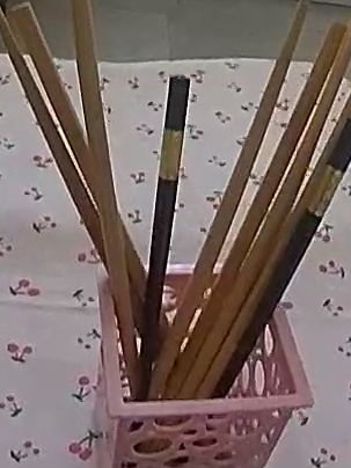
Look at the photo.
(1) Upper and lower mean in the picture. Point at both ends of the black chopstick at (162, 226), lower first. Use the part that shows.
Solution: (143, 377) and (180, 74)
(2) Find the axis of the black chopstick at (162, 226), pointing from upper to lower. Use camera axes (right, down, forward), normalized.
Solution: (-0.12, 0.96, 0.24)
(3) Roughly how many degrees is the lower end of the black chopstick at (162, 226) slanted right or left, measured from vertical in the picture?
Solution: left by 7 degrees
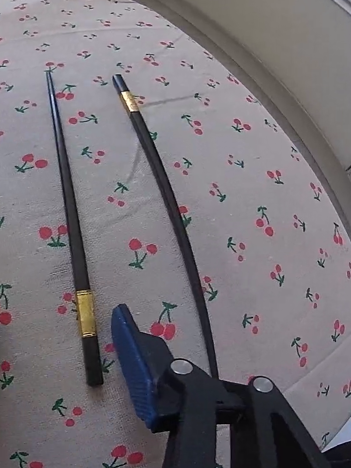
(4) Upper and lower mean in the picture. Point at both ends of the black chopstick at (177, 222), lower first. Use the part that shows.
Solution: (215, 378) and (114, 74)
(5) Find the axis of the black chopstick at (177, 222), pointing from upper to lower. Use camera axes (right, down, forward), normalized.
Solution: (0.30, 0.92, -0.27)
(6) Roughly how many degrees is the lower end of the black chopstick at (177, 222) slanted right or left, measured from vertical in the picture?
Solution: right by 18 degrees
